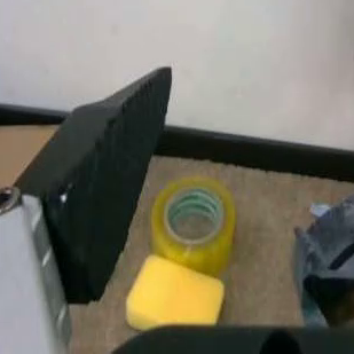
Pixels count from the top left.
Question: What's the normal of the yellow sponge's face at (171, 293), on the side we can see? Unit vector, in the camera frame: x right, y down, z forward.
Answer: (0.00, -0.69, -0.72)

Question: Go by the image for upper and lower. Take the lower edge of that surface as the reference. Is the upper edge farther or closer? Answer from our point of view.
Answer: farther

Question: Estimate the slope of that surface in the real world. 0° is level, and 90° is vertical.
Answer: 85°

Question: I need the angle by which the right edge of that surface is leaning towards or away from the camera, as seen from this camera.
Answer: 2° towards

